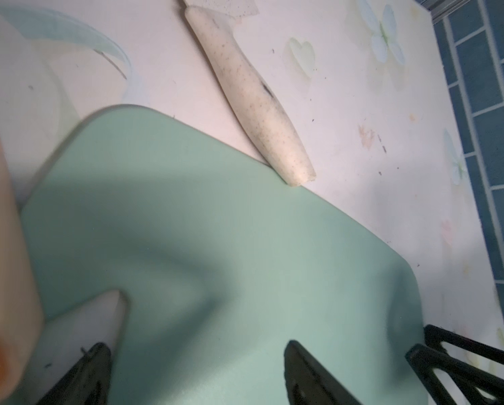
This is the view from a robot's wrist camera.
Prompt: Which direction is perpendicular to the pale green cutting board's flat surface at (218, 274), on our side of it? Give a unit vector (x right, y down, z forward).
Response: (0.65, -0.18, -0.74)

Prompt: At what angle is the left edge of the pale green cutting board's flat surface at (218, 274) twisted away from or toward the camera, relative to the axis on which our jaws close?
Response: Toward by 28 degrees

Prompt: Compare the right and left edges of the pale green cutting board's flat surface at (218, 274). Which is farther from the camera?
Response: Right

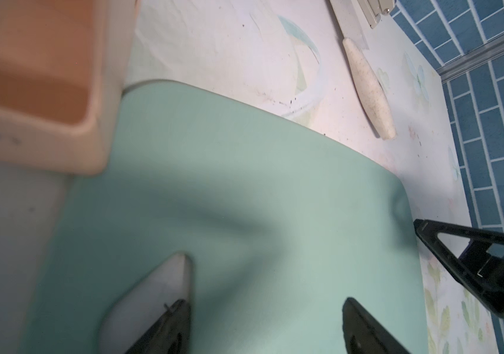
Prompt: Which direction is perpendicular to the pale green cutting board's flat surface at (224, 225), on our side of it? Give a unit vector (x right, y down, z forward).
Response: (0.50, -0.21, -0.84)

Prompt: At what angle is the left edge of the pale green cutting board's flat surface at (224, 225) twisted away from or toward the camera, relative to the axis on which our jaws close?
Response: Toward by 34 degrees

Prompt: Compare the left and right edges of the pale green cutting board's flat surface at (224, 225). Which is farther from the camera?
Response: Right

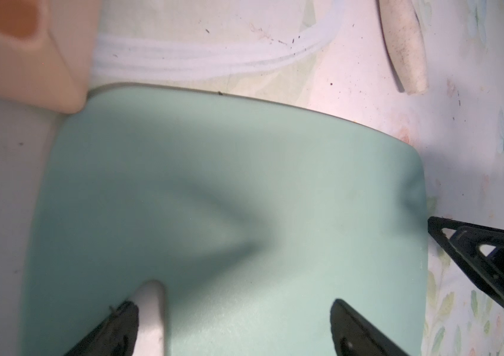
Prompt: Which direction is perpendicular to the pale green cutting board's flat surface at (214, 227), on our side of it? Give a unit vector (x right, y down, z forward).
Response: (0.52, -0.02, -0.85)

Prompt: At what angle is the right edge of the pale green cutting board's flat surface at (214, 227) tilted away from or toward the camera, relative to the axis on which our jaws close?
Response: Away by 27 degrees

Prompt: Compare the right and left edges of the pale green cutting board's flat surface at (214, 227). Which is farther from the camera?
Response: Right

